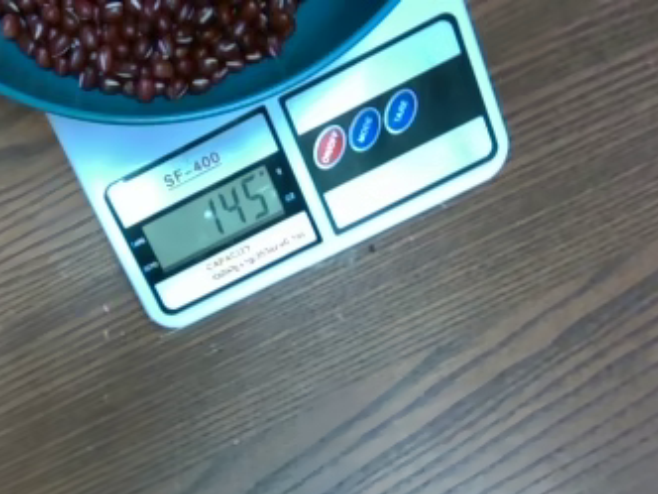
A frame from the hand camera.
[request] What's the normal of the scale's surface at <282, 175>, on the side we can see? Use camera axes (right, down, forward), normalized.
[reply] (0.24, 0.11, -0.97)
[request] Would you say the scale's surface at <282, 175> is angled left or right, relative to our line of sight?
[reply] right
